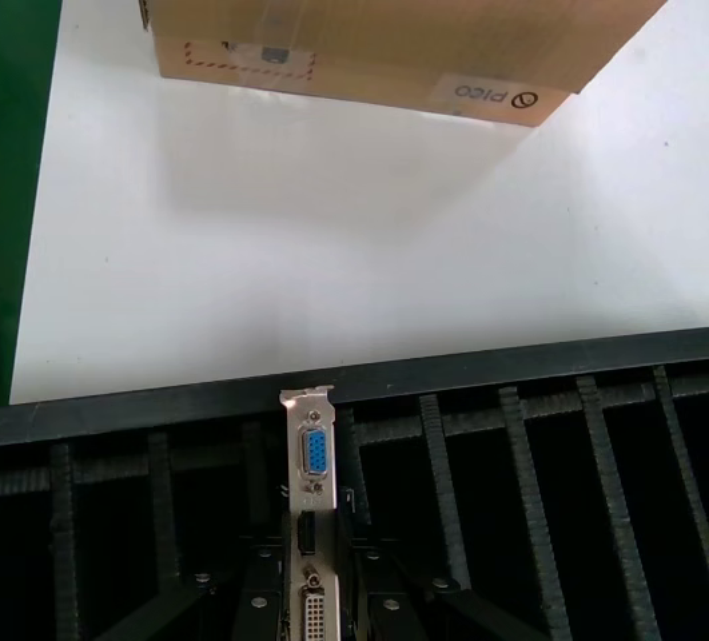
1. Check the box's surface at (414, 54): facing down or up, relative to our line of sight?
Down
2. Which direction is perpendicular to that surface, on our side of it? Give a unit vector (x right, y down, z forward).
[-0.03, 0.97, -0.25]
